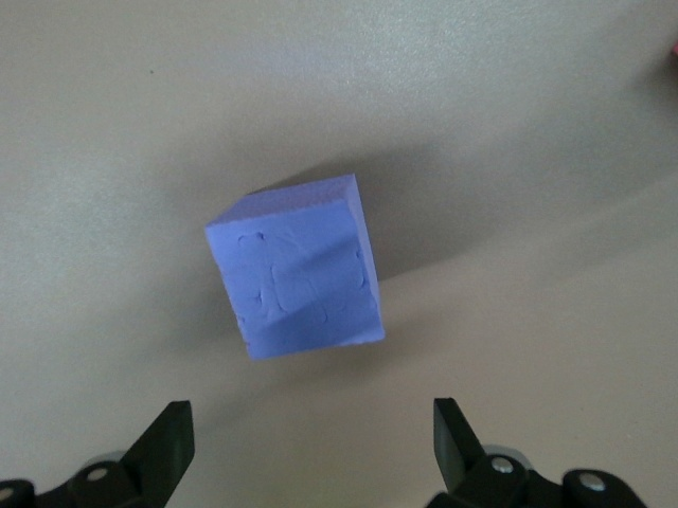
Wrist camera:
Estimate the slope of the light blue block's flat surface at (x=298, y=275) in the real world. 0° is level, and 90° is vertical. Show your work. Normal (right, down, forward): [-0.06, 0.32, -0.94]
Up: [-0.05, 0.34, -0.94]
Result: 1 degree
